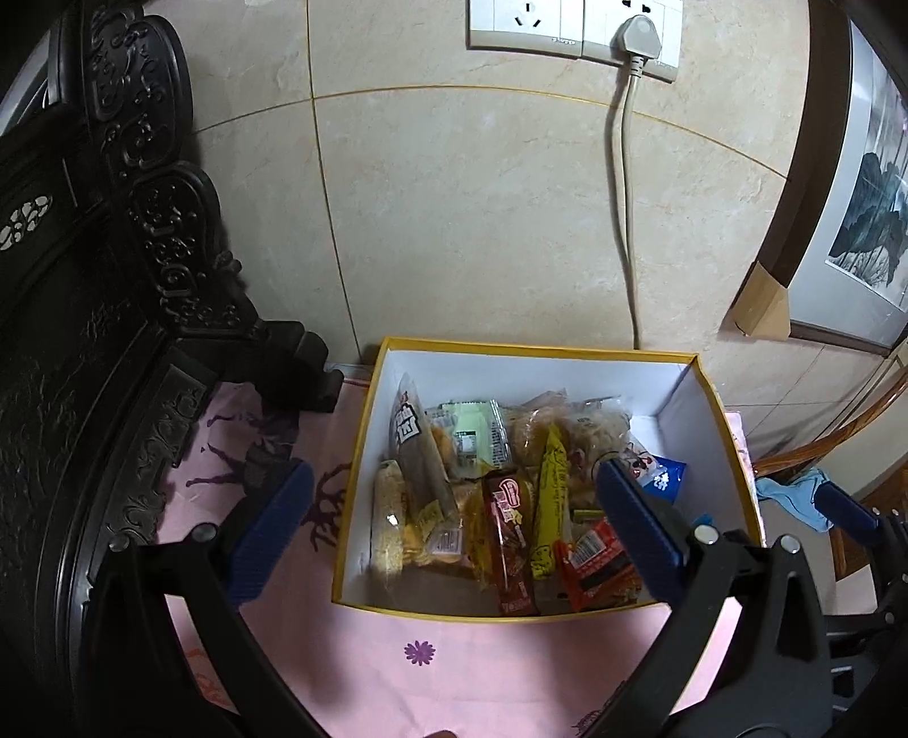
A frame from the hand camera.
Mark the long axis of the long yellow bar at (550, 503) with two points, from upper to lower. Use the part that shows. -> (557, 426) and (540, 579)
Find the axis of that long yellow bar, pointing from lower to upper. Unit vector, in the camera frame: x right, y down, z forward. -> x=0.22, y=-0.74, z=0.64
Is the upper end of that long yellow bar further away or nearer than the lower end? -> further away
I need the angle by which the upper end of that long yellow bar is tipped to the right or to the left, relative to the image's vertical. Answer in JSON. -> {"direction": "right", "degrees": 6}
